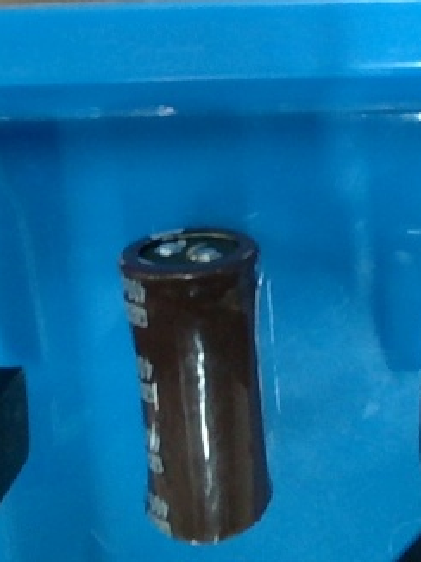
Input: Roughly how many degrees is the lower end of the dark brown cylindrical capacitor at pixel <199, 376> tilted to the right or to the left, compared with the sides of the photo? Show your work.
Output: Ends: lower <212, 542>; upper <188, 229>
Result: 4 deg right
